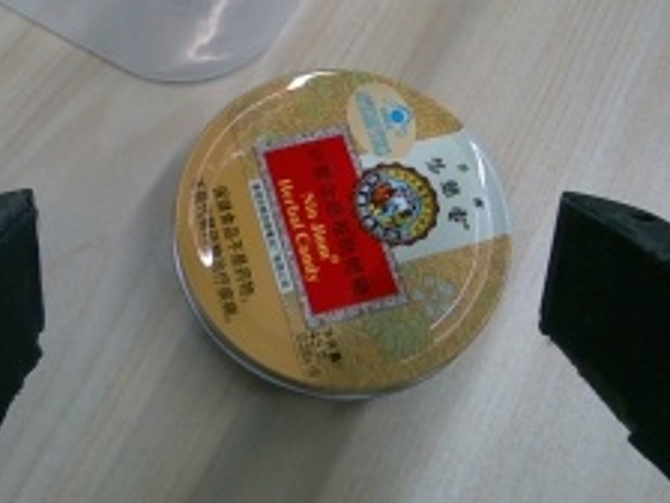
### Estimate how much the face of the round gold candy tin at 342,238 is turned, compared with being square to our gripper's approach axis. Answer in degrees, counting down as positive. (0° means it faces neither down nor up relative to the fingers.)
-40

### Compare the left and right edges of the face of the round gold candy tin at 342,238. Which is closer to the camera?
Left.

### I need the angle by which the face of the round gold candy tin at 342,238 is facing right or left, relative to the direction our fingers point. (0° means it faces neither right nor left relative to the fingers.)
Right by 1°.

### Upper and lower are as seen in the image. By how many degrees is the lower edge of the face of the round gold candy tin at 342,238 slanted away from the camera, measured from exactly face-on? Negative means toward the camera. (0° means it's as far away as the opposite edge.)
-18

